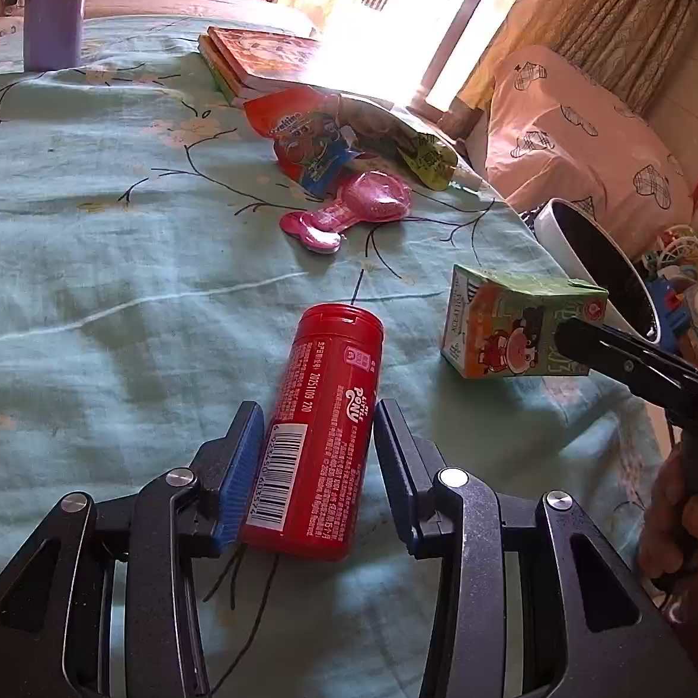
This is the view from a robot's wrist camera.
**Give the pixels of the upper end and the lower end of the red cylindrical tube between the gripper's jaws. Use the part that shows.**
(349, 305) and (288, 554)

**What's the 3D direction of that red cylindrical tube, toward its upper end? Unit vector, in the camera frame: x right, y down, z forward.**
(0.17, -0.81, 0.56)

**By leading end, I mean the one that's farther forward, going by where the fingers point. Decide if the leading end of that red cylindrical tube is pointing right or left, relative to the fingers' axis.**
right

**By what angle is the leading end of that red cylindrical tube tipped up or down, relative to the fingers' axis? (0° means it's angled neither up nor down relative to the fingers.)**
up by 36 degrees

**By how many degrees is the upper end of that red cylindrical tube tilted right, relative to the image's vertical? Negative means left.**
14

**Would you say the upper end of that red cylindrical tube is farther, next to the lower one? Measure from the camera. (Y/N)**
Y

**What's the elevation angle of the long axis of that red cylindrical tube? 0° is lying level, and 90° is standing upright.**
1 degree

